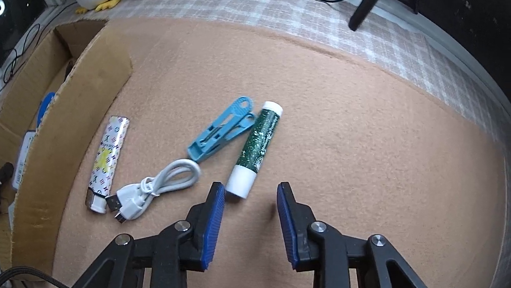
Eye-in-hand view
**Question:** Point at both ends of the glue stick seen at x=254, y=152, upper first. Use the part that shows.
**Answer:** x=275, y=102 and x=231, y=201

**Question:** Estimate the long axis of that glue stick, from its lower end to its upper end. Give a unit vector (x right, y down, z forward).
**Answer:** [0.39, -0.86, 0.33]

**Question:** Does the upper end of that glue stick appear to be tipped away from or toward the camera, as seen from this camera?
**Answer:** away from the camera

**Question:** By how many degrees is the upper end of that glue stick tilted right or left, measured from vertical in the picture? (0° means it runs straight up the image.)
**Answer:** right by 24 degrees

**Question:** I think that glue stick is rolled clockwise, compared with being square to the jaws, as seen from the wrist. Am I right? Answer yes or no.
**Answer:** yes

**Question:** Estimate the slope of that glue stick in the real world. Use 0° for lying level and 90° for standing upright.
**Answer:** 0 degrees

